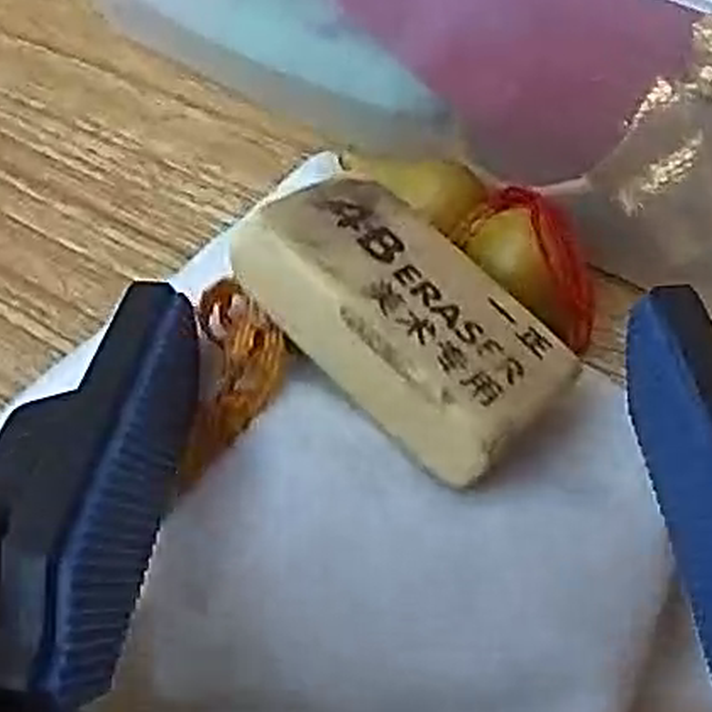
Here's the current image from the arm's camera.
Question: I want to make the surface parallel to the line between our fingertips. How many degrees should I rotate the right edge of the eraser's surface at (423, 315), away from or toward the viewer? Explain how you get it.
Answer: Normal (right, down, forward): (0.36, -0.58, -0.73)
Line between the fingertips: (1.00, 0.01, -0.04)
Result: turn it toward the viewer by 23 degrees

